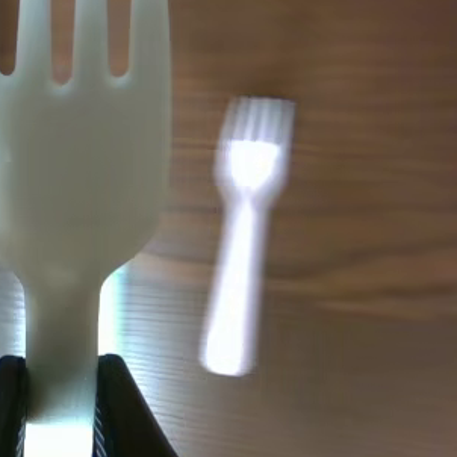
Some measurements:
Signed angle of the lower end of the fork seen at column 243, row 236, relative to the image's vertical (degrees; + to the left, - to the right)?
7
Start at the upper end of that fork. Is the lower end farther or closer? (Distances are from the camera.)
farther
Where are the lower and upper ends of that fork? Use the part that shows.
column 225, row 375 and column 261, row 97
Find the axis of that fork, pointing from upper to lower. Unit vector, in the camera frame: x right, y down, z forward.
[-0.11, 0.96, 0.26]
